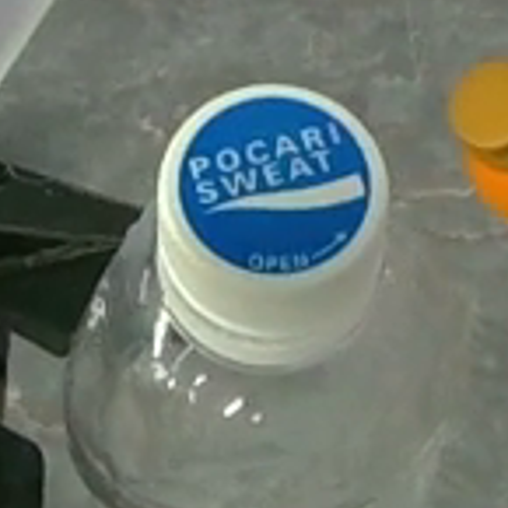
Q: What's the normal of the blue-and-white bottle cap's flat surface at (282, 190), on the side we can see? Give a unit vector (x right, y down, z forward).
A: (-0.02, -0.29, -0.96)
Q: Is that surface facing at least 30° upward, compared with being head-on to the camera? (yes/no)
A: No.
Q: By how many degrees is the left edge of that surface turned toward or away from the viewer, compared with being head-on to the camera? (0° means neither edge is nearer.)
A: 0°.
